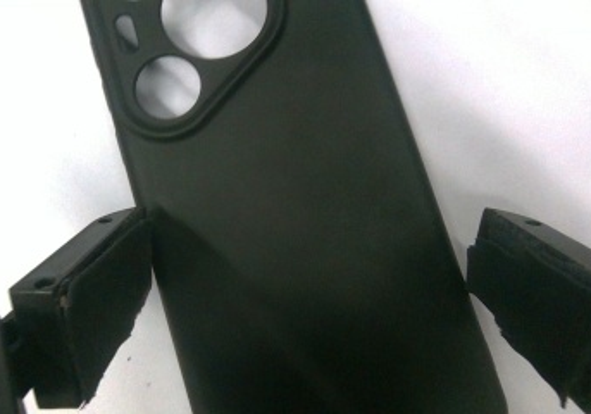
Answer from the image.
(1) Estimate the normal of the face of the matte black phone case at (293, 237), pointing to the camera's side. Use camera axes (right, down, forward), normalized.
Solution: (0.03, 0.00, -1.00)
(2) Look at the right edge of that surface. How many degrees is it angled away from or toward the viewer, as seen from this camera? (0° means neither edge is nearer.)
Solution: 1° away from the viewer
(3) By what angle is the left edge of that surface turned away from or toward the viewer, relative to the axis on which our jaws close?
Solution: 2° away from the viewer
